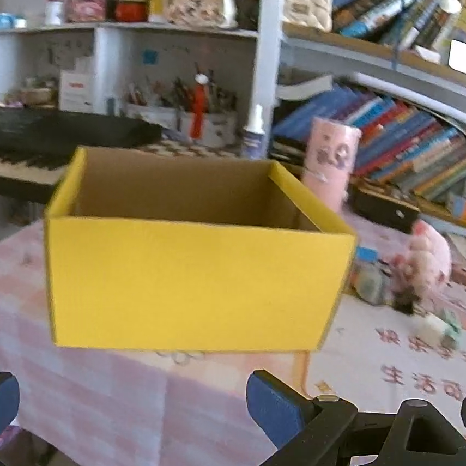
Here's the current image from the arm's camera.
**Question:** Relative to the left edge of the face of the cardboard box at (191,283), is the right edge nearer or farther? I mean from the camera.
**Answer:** Farther.

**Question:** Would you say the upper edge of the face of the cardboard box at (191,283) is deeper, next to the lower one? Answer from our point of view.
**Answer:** No.

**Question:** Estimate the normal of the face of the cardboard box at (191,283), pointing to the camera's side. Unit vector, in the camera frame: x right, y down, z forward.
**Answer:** (0.22, 0.45, -0.87)

